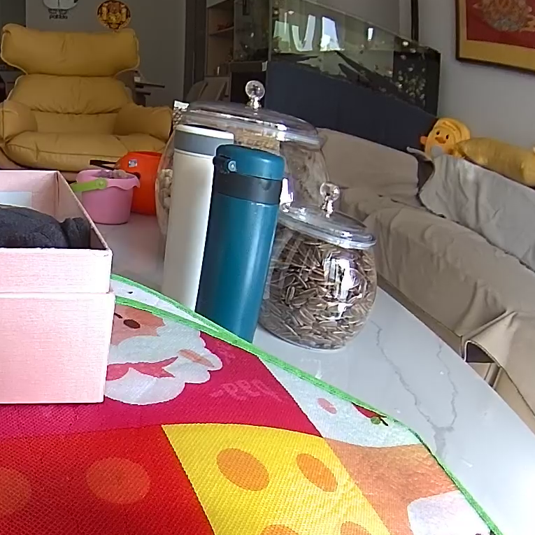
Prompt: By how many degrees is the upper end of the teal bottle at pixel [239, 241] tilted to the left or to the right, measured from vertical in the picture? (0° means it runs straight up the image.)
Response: To the right by 10°

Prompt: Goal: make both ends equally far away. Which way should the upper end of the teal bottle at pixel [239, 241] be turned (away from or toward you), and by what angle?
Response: Turn it away from me by 18°

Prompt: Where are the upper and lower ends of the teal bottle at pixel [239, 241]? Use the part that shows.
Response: [253, 148] and [221, 334]

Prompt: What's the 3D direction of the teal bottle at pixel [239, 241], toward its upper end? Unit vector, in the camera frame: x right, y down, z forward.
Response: (0.23, -0.92, -0.33)

